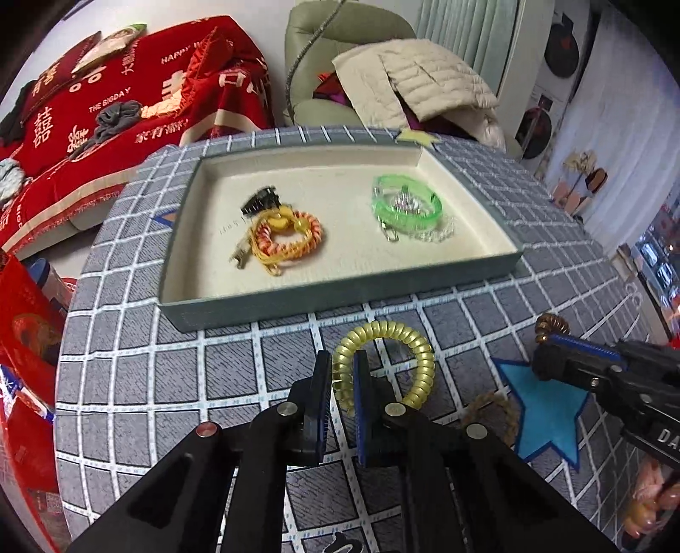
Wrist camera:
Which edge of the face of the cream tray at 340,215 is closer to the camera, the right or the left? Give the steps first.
Normal (right, down, forward): x=0.10, y=-0.63, z=-0.77
Result: Left.
